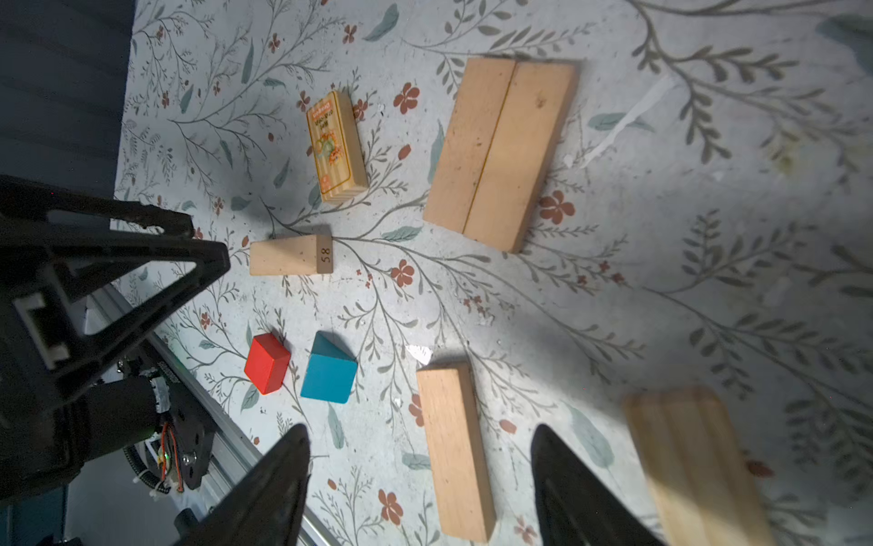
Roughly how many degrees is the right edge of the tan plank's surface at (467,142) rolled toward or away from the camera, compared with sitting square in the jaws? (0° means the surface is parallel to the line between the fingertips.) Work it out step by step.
Normal (right, down, forward): x=-0.47, y=0.01, z=-0.88
Line between the fingertips: x=1.00, y=0.00, z=0.06
Result: 31° toward the camera
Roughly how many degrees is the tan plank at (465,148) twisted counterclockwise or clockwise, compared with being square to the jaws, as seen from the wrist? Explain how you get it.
Ends: upper (493,53); lower (441,226)
Axis, lower to upper (right, down, forward): x=0.30, y=-0.94, z=-0.18
Fingers: x=-0.05, y=-0.47, z=0.88
Result: 18° clockwise
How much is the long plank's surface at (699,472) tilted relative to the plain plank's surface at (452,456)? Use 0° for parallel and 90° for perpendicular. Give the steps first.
Normal (right, down, forward): x=-0.46, y=0.01, z=-0.89
Other normal: x=-0.45, y=0.02, z=-0.89
Result: 1°
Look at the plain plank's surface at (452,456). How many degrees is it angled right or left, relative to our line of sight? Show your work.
Normal (right, down, forward): x=-0.45, y=0.02, z=-0.89
Result: 28° left
